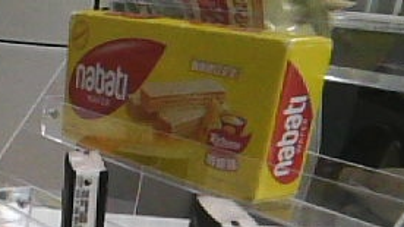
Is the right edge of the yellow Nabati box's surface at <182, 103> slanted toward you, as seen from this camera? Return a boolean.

true

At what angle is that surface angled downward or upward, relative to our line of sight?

2 degrees down

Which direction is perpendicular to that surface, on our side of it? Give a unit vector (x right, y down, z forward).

(-0.69, 0.03, -0.72)

